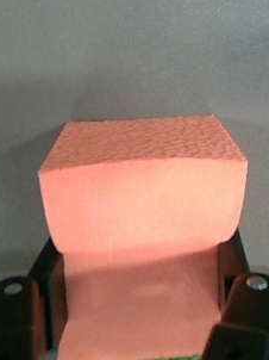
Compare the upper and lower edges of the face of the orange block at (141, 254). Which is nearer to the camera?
upper
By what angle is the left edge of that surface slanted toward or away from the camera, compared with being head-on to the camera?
0 deg
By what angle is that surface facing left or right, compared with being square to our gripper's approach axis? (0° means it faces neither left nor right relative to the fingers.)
4 deg right
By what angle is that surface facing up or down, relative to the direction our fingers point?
1 deg down
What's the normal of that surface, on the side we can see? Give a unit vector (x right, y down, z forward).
[-0.01, 0.35, -0.94]
